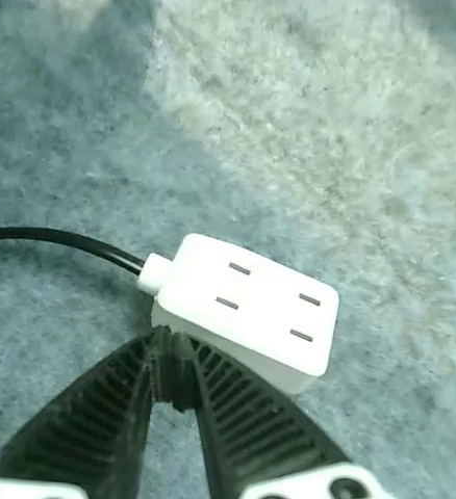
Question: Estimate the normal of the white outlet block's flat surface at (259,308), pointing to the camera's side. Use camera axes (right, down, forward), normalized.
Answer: [0.10, -0.25, -0.96]

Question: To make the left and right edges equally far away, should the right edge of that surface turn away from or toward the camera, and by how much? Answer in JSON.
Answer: {"turn": "toward", "degrees": 10}

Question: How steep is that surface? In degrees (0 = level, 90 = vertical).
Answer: 14°

